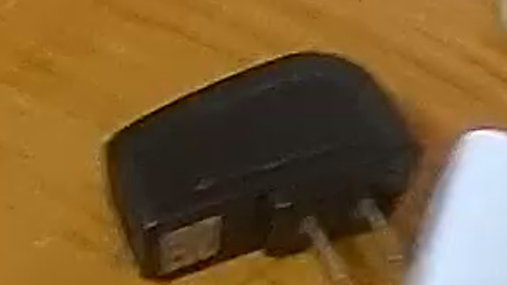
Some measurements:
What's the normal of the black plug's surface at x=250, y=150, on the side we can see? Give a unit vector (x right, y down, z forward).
(0.08, -0.58, -0.81)
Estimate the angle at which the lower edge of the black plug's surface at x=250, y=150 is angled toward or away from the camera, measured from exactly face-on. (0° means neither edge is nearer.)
toward the camera by 35 degrees
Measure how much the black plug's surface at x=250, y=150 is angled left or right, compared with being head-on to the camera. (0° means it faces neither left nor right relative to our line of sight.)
right by 5 degrees
